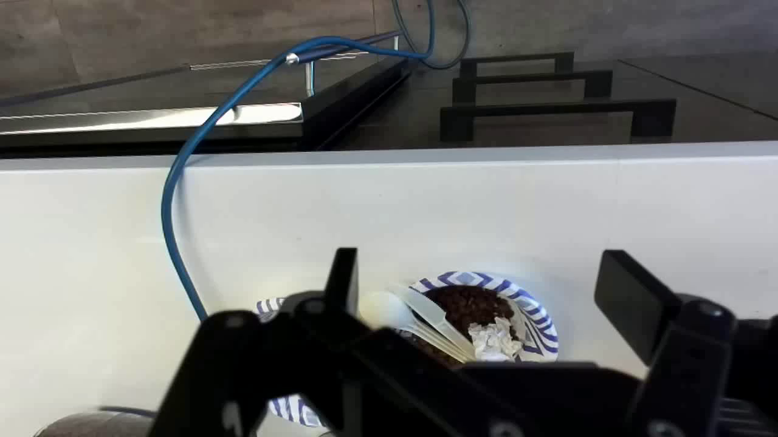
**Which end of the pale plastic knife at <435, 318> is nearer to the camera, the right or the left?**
The left end

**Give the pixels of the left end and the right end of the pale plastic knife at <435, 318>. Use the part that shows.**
<396, 283> and <476, 356>

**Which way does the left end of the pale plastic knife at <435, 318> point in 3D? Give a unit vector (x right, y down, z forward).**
(-0.65, -0.64, -0.41)

